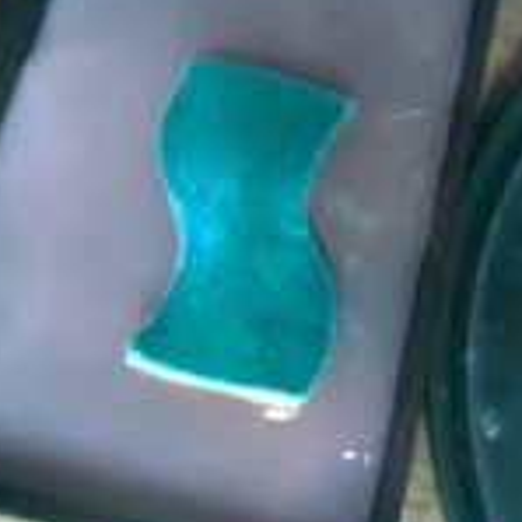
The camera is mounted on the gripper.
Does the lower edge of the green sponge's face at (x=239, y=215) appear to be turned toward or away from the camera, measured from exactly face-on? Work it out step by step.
Normal (right, down, forward): x=-0.07, y=-0.14, z=-0.99
Result: toward

